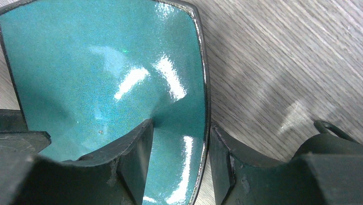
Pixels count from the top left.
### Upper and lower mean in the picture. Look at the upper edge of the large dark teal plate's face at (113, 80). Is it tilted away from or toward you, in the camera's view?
Toward me

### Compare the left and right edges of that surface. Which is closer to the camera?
The right edge

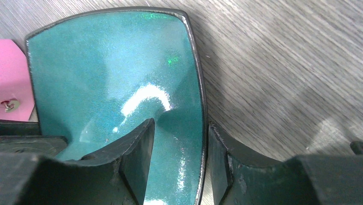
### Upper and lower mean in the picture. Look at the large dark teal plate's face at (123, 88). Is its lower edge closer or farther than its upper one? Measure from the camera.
Farther

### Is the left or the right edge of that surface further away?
The left edge

